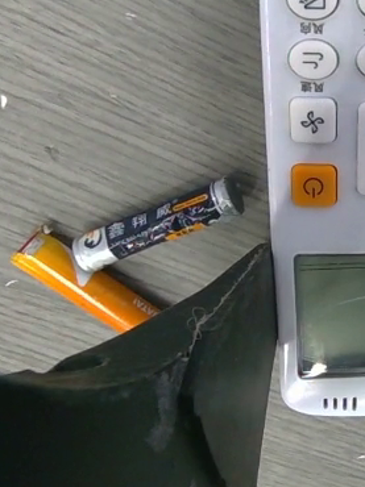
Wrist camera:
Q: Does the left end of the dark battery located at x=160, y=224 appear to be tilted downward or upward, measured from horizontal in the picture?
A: downward
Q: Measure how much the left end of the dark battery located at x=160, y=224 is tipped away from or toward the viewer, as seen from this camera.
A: away from the viewer by 27°
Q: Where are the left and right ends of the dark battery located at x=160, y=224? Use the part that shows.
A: x=73, y=258 and x=240, y=193
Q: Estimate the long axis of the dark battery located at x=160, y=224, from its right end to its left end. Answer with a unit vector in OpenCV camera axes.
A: [-0.84, 0.33, 0.42]
